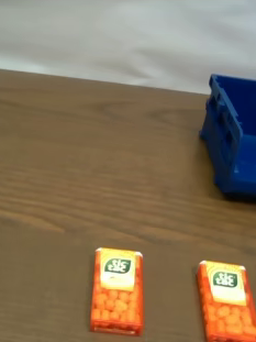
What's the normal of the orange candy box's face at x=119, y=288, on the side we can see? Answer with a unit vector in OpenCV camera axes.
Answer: x=0.12, y=-0.74, z=-0.66
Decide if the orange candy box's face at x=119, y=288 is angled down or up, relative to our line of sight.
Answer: up
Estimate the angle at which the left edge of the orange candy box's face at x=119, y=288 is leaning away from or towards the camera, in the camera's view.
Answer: 8 degrees towards
